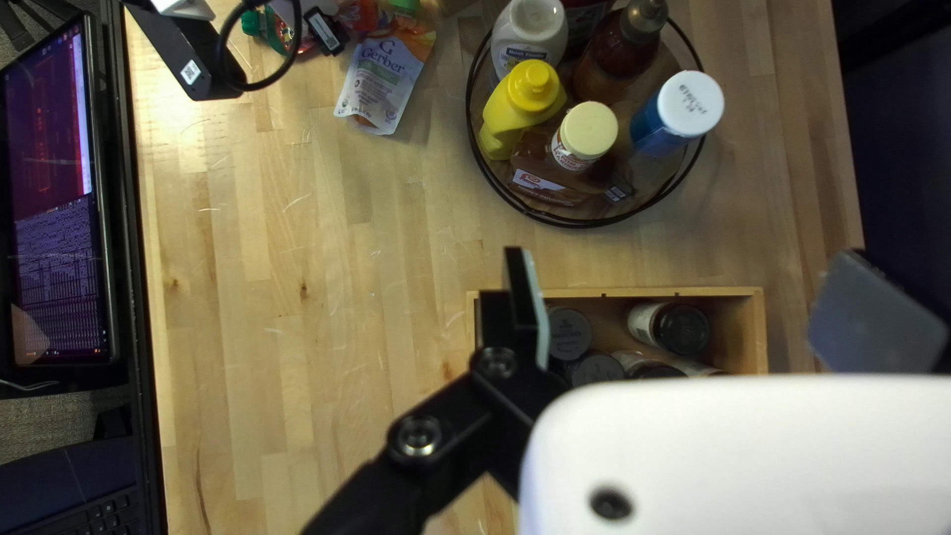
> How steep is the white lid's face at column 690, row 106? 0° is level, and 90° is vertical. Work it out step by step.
Normal (right, down, forward): (0.01, -0.05, -1.00)
Up: (0.04, -0.02, -1.00)
Result: 2°.
